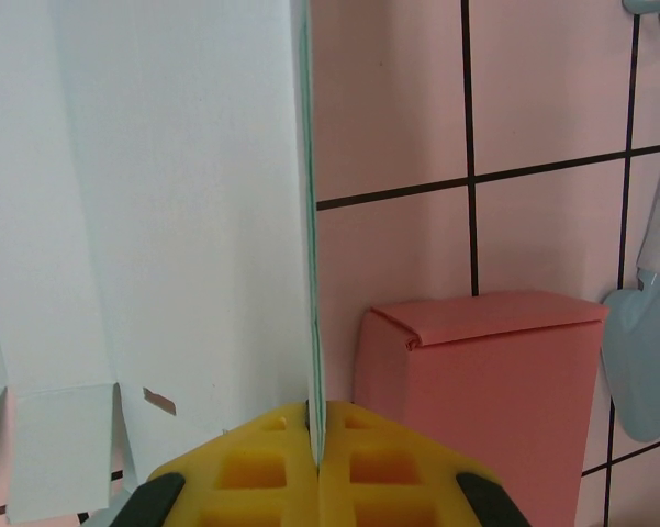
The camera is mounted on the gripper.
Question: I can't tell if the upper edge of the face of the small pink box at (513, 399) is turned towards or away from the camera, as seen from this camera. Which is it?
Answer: towards

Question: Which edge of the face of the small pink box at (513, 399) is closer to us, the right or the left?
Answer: left

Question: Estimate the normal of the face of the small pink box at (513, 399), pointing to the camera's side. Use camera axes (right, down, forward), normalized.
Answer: x=0.36, y=0.17, z=-0.92

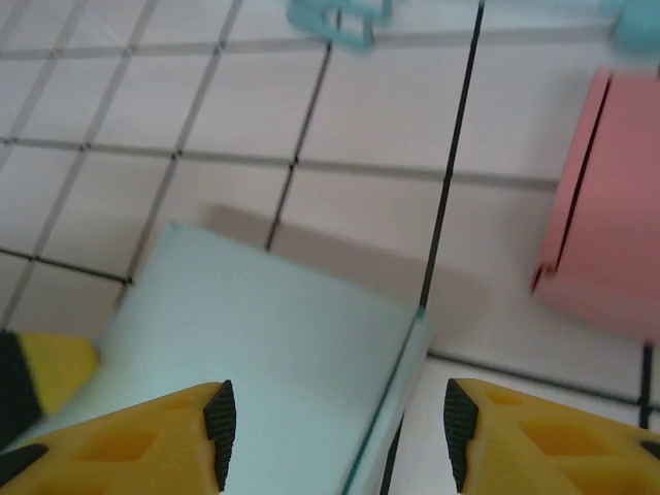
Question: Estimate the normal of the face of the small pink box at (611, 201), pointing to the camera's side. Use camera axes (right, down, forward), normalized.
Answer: x=-0.33, y=-0.36, z=-0.88

